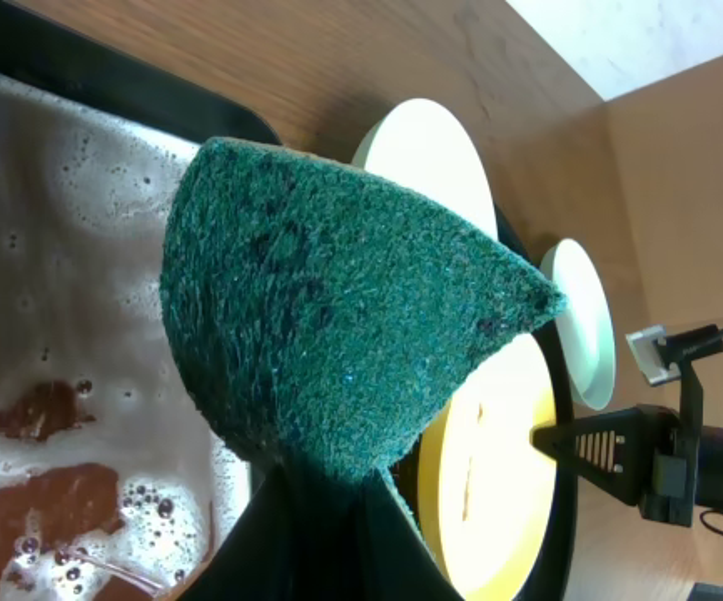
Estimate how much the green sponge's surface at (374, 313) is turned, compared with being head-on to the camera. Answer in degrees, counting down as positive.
-5
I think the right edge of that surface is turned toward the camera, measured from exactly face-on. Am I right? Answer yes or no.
No.
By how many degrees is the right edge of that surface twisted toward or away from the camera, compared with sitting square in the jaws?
Away from the camera by 10 degrees.
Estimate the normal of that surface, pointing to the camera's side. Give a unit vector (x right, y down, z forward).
x=0.24, y=-0.11, z=-0.96
